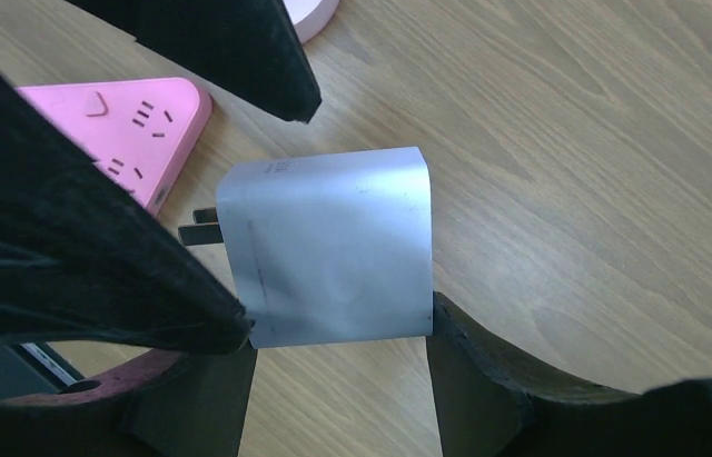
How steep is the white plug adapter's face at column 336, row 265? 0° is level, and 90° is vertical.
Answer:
21 deg
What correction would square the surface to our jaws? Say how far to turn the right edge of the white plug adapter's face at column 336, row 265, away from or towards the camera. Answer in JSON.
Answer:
{"turn": "away", "degrees": 1}
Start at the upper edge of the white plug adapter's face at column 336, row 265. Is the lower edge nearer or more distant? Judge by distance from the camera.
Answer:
more distant
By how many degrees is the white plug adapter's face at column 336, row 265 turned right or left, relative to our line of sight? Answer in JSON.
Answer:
{"direction": "left", "degrees": 4}
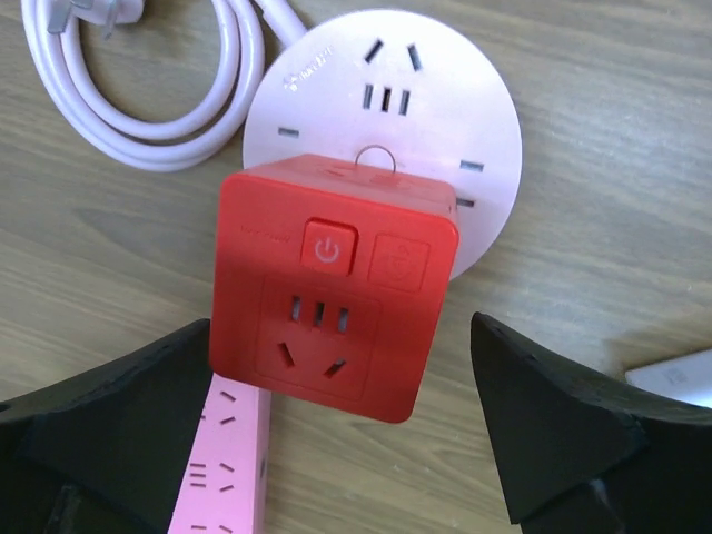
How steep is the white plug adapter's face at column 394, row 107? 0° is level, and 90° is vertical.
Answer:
0 deg
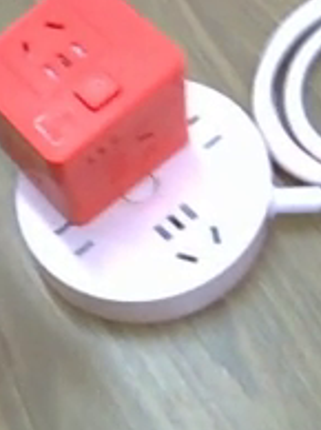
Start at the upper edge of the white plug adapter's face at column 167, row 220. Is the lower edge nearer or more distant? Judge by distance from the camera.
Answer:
nearer
